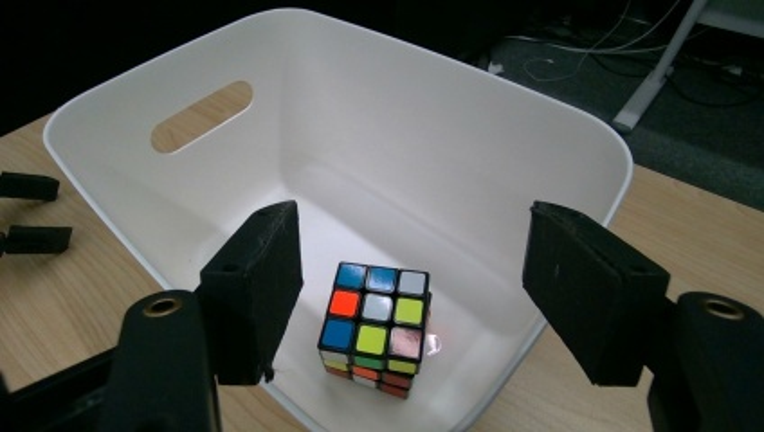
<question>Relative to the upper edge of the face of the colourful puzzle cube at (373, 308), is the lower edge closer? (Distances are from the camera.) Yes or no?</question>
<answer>Yes.</answer>
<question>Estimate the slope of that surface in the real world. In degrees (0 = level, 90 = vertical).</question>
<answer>4 degrees.</answer>
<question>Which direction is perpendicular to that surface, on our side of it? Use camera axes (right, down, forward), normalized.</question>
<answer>[0.02, -0.61, -0.79]</answer>
